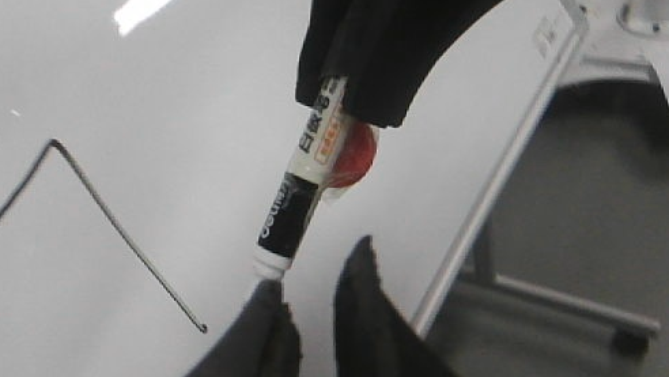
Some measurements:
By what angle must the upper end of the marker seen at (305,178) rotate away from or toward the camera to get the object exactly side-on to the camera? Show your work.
Ends: upper (347,79); lower (263,278)
Axis, lower to upper (right, down, forward): [0.39, -0.92, -0.05]
Result: Turn it away from the camera by 3°
